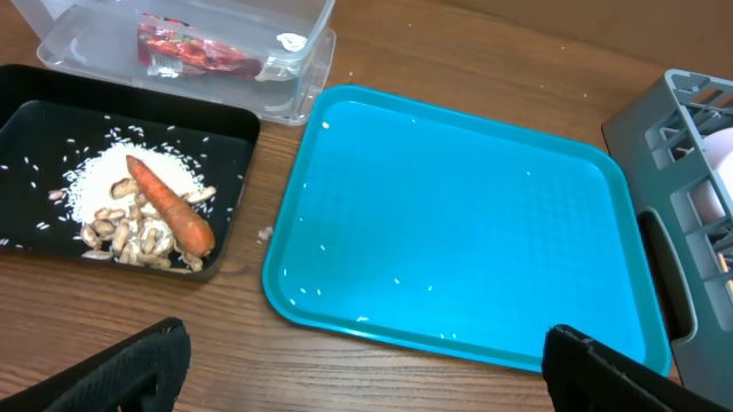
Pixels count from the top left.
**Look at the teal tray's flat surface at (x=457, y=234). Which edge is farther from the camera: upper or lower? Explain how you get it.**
Normal (right, down, forward): x=0.18, y=-0.48, z=-0.86
Result: The upper edge

